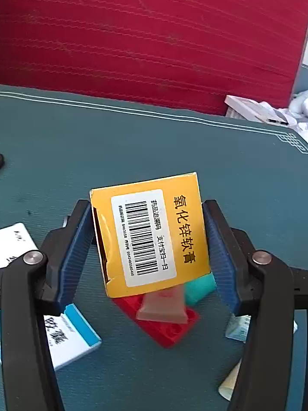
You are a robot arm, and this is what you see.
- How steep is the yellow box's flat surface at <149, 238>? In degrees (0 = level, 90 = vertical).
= 39°.
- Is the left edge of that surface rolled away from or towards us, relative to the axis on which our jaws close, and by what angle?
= 4° towards us.
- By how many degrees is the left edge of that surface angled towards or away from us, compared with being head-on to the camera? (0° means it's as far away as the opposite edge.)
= 6° towards us.
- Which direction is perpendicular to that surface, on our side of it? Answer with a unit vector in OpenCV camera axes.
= [0.13, -0.10, -0.99]
